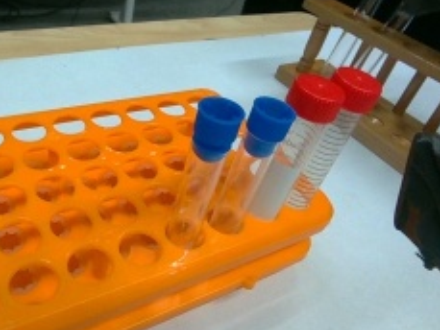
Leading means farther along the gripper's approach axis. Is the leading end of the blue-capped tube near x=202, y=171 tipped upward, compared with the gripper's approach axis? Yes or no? No.
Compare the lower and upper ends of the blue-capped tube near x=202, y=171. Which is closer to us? Upper.
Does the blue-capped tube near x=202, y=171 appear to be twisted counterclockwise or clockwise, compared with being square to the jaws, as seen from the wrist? CW.
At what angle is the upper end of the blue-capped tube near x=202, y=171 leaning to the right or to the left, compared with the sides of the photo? Right by 18 degrees.
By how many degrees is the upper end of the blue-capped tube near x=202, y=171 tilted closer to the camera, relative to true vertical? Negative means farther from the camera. 3
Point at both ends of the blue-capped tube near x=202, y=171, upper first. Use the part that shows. x=225, y=98 and x=178, y=246
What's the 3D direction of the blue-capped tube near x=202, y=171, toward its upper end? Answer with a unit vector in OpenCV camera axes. (0.25, -0.70, -0.67)
